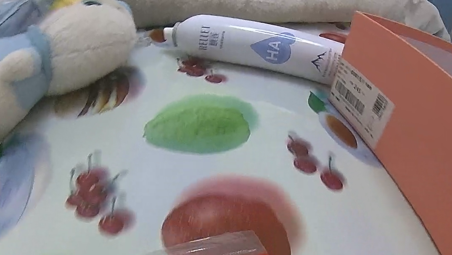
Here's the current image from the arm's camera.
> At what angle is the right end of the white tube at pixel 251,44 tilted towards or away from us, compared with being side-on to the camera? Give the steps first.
Ends: right 337,67; left 163,31
Axis, left to right (right, down, forward): (0.97, 0.22, -0.10)
Result: 5 degrees towards us
